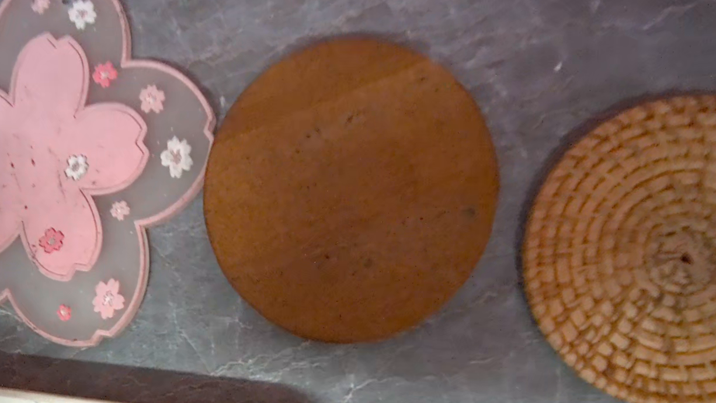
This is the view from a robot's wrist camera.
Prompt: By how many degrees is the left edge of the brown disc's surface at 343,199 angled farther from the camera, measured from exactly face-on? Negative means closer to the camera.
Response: -8

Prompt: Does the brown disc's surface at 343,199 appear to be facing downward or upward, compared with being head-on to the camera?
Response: Upward

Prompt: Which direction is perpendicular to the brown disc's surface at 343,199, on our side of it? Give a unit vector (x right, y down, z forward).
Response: [0.17, -0.31, -0.94]

